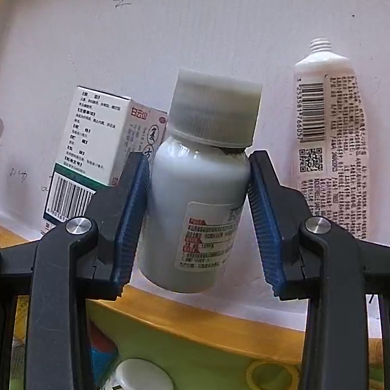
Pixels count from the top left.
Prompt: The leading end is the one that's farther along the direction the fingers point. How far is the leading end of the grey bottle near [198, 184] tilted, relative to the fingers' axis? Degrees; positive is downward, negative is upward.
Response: -72

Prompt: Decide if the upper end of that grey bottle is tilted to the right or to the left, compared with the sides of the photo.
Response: right

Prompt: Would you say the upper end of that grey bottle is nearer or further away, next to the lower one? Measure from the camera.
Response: nearer

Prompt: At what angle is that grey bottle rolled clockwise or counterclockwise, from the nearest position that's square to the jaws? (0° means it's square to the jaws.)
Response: CW by 12°

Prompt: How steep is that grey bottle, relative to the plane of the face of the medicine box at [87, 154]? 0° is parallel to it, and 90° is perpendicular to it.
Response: 8°

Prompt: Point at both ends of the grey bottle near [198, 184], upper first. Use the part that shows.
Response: [221, 76] and [173, 291]

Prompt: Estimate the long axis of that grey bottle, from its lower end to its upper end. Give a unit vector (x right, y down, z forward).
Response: [0.21, -0.94, -0.28]

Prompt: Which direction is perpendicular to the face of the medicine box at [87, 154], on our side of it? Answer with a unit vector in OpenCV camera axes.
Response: [-0.40, 0.03, -0.91]

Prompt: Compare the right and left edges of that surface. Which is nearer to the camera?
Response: right

